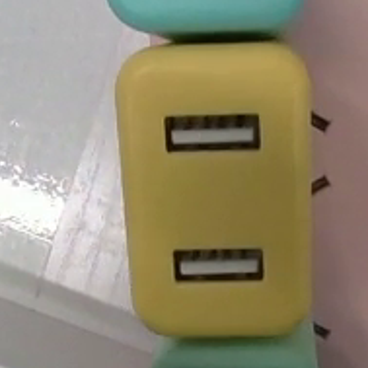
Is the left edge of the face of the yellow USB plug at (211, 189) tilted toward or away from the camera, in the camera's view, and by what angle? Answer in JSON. {"direction": "away", "degrees": 5}
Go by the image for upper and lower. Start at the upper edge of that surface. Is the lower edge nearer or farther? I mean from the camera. Farther
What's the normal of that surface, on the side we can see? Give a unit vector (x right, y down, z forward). x=-0.12, y=0.17, z=-0.98
